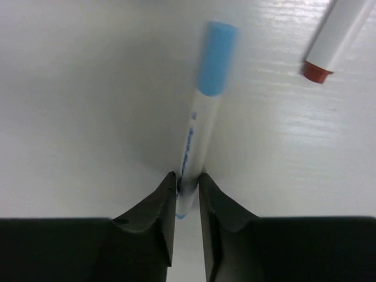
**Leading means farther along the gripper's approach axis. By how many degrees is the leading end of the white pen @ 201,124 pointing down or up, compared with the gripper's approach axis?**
up by 75°

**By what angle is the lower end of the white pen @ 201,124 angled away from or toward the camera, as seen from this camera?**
away from the camera by 34°

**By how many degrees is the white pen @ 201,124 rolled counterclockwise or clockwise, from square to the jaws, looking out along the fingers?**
clockwise by 11°

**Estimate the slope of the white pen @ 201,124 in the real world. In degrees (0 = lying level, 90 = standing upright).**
0°

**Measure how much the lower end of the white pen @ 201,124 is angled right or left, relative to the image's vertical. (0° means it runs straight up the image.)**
left by 13°

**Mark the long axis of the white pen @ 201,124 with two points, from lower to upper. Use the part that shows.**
179,218 and 224,23

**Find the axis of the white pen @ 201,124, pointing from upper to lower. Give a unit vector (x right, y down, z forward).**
(-0.17, 0.82, 0.54)

